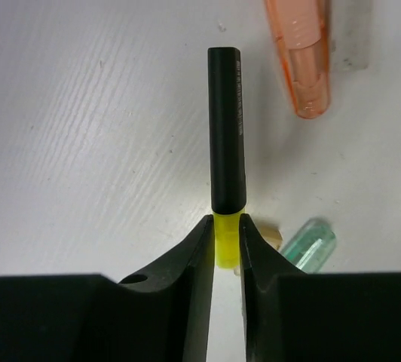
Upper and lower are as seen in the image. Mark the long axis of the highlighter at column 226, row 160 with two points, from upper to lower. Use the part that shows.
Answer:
column 223, row 47 and column 229, row 268
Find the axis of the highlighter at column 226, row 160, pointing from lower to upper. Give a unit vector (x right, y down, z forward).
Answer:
(-0.04, -0.98, -0.18)
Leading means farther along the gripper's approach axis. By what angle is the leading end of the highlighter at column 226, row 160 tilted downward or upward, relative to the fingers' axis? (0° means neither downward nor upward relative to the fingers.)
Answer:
Up by 51°
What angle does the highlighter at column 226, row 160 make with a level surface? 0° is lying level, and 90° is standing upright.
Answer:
9°
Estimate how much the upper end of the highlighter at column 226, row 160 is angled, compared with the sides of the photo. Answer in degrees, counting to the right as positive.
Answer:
-2
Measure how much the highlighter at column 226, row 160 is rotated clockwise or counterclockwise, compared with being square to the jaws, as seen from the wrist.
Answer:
0°
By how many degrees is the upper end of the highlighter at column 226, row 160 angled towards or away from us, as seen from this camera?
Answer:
Towards by 8°
